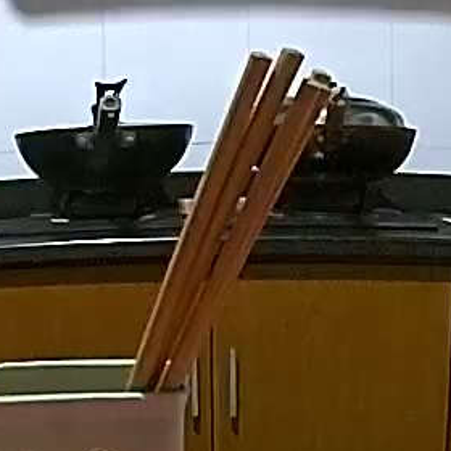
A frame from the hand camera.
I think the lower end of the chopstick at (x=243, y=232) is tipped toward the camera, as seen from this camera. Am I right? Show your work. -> Ends: lower (x=166, y=392); upper (x=324, y=74)
Axis, upper to lower (right, down, forward): x=-0.41, y=0.86, z=0.31
Result: no
